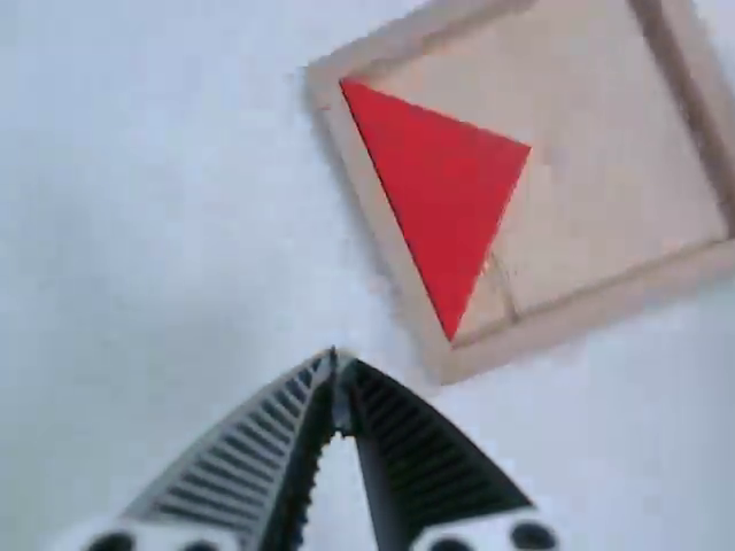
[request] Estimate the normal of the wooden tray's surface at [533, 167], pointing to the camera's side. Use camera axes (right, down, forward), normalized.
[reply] (-0.11, 0.08, -0.99)
